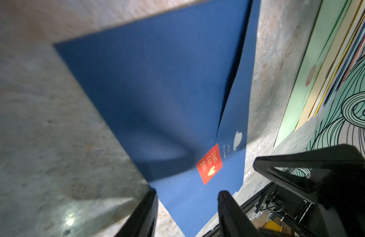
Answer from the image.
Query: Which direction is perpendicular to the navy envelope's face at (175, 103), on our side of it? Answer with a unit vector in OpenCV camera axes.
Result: (0.54, 0.40, -0.74)
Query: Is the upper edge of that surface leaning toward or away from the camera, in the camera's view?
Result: Toward.
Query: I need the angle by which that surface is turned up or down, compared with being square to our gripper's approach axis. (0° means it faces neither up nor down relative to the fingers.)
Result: Down by 3°.
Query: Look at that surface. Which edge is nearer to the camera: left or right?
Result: Left.
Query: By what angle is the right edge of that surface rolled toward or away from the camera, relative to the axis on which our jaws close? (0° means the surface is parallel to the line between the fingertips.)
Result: Away by 34°.
